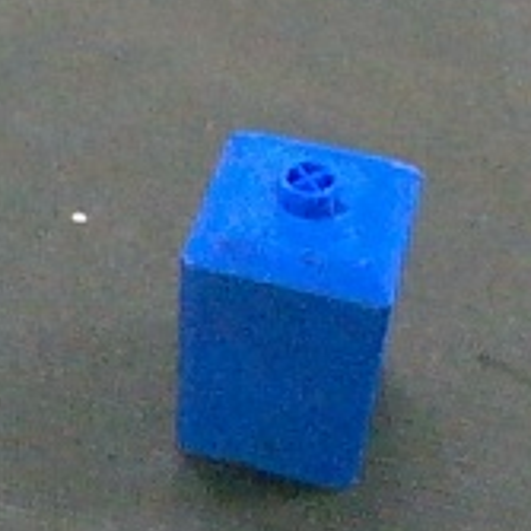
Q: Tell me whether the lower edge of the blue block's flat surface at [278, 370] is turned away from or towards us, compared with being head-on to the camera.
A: Away.
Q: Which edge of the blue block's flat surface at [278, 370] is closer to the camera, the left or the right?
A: Right.
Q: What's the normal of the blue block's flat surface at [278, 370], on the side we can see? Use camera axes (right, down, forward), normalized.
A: [-0.21, 0.66, -0.72]
